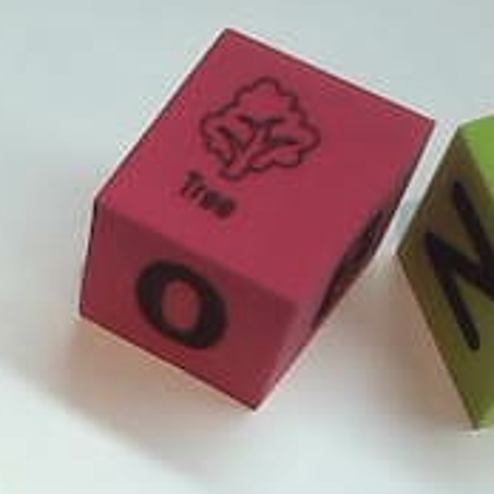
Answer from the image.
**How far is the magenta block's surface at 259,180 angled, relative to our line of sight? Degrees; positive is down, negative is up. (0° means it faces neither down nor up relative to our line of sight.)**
-34

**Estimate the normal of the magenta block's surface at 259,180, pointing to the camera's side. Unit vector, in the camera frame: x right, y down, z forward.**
[0.13, -0.51, -0.85]

